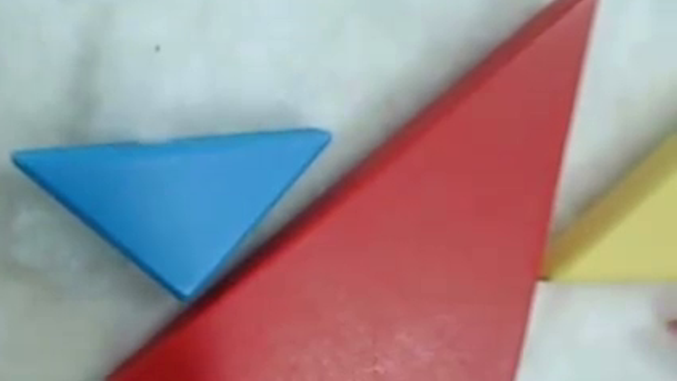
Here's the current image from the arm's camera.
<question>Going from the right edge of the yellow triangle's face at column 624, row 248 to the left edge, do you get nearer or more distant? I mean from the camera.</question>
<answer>nearer</answer>
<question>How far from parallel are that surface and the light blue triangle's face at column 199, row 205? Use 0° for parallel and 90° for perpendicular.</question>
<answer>5 degrees</answer>
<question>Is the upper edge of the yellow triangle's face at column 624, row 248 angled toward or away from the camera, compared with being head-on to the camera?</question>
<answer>toward</answer>
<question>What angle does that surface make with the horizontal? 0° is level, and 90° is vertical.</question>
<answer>2 degrees</answer>
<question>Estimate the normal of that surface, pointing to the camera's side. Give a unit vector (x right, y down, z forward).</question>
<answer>[0.29, 0.14, -0.95]</answer>
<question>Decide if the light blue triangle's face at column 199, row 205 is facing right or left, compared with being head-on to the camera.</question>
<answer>right</answer>
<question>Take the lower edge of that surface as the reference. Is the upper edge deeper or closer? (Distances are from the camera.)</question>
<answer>closer</answer>
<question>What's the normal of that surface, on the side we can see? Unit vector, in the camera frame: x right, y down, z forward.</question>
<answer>[0.37, 0.15, -0.92]</answer>
